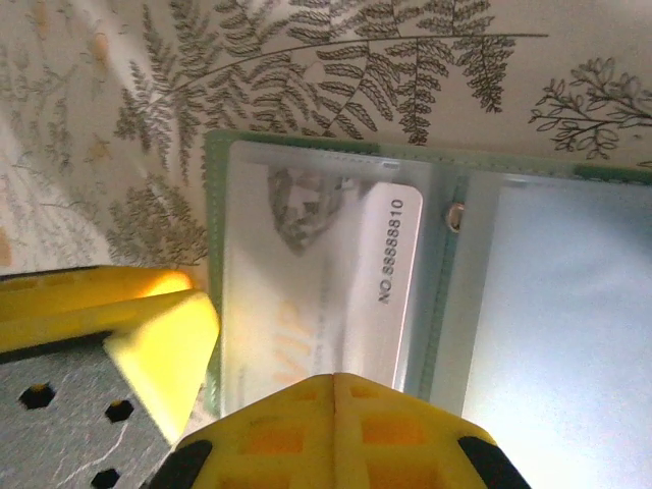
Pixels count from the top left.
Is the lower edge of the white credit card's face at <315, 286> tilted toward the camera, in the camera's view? No
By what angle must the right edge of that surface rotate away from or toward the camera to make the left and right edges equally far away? Turn it 38 degrees away from the camera
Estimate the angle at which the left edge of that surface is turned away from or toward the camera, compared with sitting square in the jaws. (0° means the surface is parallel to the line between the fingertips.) 35 degrees away
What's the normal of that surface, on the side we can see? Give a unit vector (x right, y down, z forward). [-0.57, 0.14, -0.81]
